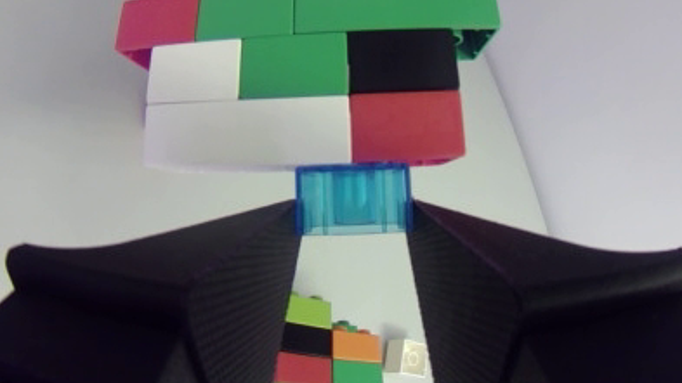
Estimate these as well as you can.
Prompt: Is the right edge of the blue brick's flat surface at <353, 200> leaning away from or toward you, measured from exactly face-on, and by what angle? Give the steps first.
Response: Normal (right, down, forward): [-0.06, -0.01, -1.00]
Result: 1° toward

